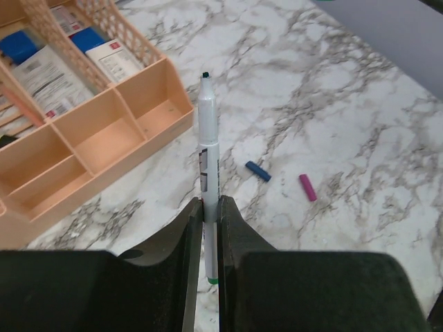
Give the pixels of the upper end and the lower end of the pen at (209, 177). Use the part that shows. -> (206, 72) and (211, 284)
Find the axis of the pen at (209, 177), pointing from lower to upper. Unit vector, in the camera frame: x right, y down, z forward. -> x=0.00, y=-0.90, z=-0.43
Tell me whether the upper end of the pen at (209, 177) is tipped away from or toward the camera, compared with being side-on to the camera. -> Toward
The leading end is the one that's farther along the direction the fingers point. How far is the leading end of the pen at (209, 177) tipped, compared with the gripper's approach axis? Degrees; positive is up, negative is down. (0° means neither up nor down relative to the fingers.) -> 66
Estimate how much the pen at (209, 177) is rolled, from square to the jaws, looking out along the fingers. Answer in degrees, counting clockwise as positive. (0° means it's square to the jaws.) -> 0
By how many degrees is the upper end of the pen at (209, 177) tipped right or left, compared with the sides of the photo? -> Left by 1°
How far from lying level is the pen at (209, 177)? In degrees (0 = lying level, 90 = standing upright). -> 49°
